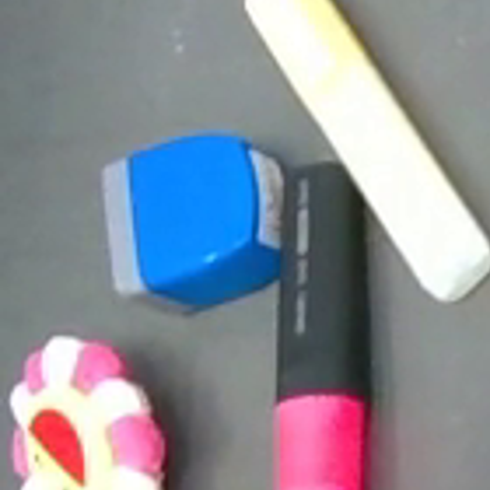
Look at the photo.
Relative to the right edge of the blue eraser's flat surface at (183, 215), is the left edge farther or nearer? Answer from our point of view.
Farther
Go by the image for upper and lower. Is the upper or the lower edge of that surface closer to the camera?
Lower
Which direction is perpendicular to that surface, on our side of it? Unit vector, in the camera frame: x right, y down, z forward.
x=-0.68, y=-0.31, z=-0.67
